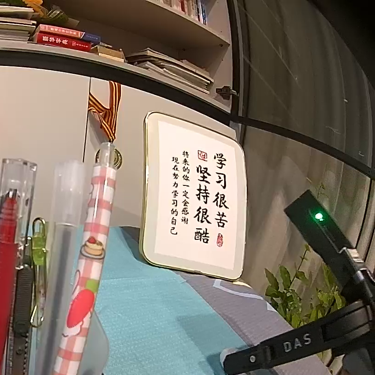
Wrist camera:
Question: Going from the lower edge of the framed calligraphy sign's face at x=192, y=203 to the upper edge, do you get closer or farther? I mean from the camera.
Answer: farther

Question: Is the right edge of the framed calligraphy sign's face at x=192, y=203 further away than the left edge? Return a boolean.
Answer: true

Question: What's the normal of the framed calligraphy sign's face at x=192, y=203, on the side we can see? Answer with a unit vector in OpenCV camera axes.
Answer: [0.48, -0.23, -0.85]

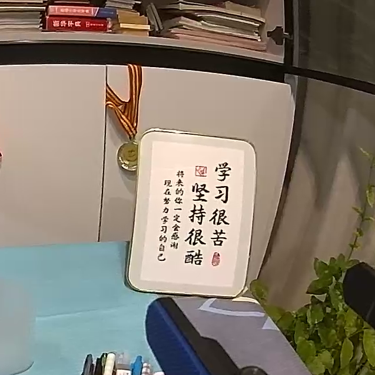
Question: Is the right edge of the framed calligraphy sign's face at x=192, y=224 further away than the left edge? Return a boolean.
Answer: true

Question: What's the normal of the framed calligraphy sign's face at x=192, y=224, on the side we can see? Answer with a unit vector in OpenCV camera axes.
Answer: [0.19, -0.07, -0.98]

